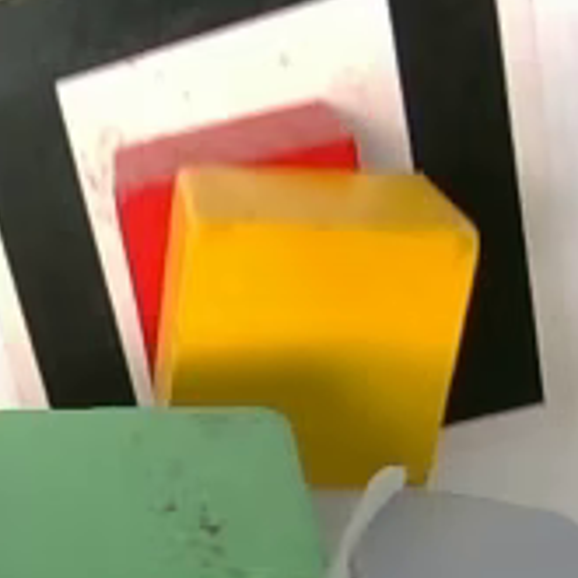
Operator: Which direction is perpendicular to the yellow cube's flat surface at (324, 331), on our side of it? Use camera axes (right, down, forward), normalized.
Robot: [0.14, 0.33, -0.93]
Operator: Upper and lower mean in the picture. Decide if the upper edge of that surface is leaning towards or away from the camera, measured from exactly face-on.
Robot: Towards
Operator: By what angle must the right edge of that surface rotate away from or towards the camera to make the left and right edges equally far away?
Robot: Turn it towards the camera by 10°
